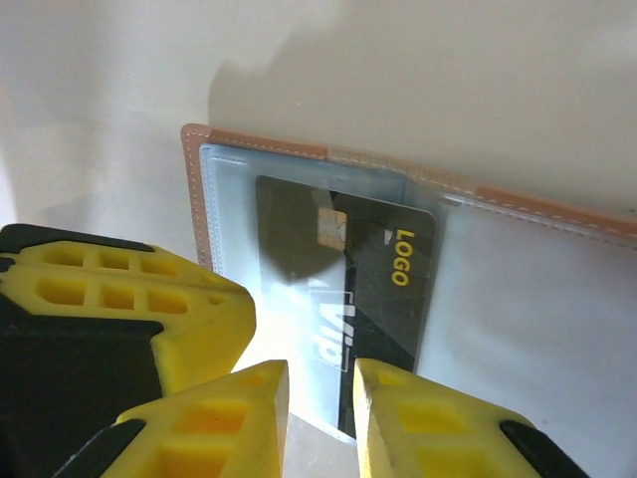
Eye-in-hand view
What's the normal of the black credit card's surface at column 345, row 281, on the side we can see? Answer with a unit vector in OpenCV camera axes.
x=-0.55, y=0.34, z=-0.76
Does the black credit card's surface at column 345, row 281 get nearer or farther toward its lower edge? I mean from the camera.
Farther
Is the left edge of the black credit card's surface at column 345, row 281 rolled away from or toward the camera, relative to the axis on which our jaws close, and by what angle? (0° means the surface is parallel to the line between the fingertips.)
33° away
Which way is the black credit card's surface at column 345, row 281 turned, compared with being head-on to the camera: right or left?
Left
